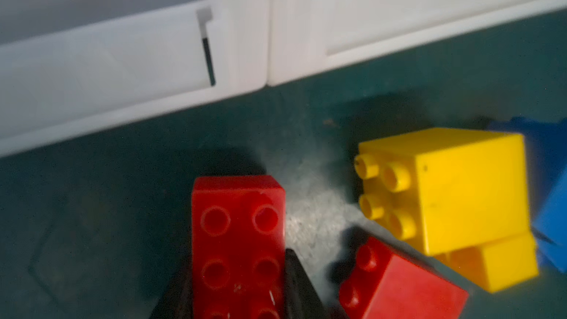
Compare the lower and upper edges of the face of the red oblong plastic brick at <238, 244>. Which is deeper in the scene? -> Lower.
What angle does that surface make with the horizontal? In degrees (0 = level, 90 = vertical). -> 7°.
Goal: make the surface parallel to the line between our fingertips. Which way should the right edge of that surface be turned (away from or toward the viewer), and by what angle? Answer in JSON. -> {"turn": "none", "degrees": 0}
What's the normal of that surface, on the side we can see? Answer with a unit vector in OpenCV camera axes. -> x=0.20, y=0.13, z=-0.97
